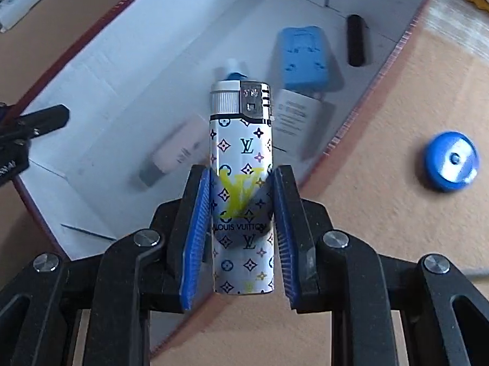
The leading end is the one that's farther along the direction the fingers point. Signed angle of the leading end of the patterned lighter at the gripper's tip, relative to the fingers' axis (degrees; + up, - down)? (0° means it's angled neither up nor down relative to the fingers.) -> 62
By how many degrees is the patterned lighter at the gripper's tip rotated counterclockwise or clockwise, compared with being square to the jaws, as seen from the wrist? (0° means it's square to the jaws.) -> Counterclockwise by 2 degrees.
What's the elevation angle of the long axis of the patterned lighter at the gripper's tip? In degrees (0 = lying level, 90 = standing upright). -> 18 degrees.
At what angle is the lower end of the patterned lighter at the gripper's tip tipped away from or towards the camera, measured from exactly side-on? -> Away by 5 degrees.
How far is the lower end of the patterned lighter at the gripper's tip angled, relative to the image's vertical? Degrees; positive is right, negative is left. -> 1
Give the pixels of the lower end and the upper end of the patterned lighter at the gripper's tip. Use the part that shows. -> column 244, row 293 and column 238, row 78
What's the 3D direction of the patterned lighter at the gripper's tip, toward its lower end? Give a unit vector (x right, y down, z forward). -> x=0.02, y=1.00, z=0.06
